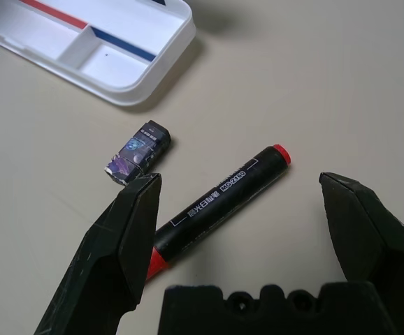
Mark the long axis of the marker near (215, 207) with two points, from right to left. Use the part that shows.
(286, 150) and (139, 268)
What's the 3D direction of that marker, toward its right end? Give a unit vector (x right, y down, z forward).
x=0.79, y=-0.58, z=0.20
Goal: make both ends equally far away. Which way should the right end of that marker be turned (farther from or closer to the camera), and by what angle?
Turn it 9 degrees closer to the camera
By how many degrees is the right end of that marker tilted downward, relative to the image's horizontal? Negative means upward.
-39
